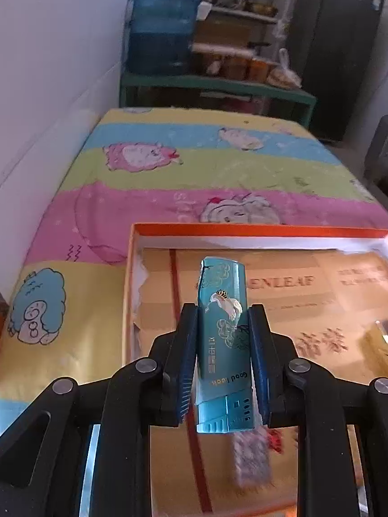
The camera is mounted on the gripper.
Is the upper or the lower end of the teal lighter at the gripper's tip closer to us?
The lower end.
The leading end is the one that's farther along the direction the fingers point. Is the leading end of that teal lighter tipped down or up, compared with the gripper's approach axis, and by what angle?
37° up.
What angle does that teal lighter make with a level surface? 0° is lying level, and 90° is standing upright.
10°.
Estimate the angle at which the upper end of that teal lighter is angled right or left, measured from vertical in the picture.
0°.
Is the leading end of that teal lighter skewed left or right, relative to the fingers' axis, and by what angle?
0°.
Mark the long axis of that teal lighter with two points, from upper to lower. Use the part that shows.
<223, 256> and <223, 432>
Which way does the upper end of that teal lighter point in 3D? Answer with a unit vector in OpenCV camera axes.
(0.07, -0.83, 0.56)
